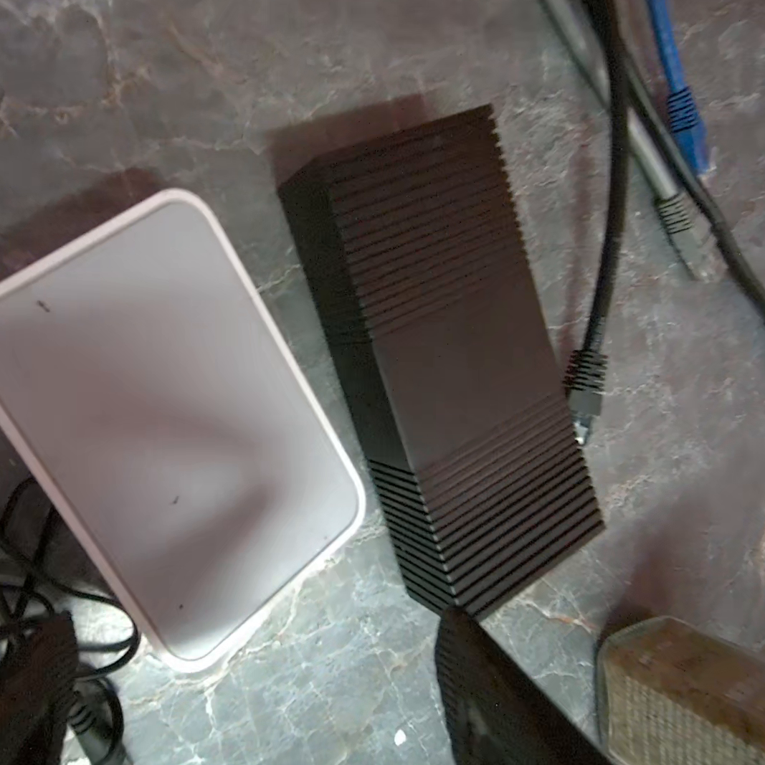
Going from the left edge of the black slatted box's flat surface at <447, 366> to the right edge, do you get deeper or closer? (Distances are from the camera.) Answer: deeper
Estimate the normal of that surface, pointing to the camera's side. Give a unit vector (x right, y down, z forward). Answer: x=0.54, y=0.04, z=-0.84
